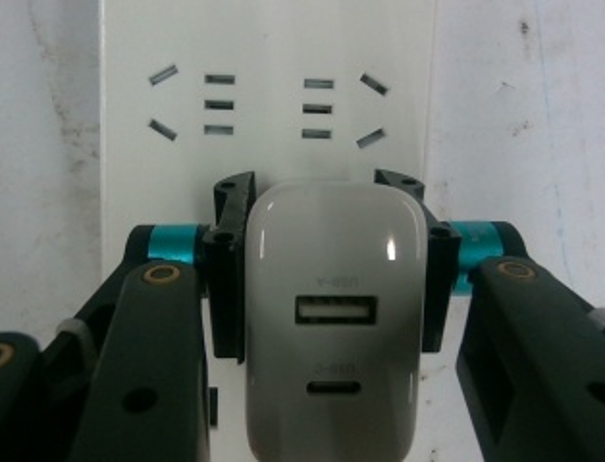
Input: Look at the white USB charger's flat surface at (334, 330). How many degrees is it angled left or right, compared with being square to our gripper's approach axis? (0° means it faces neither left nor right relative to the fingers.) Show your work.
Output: Normal (right, down, forward): x=0.04, y=0.12, z=-0.99
Fingers: x=-0.05, y=-0.31, z=0.95
Result: 1° left
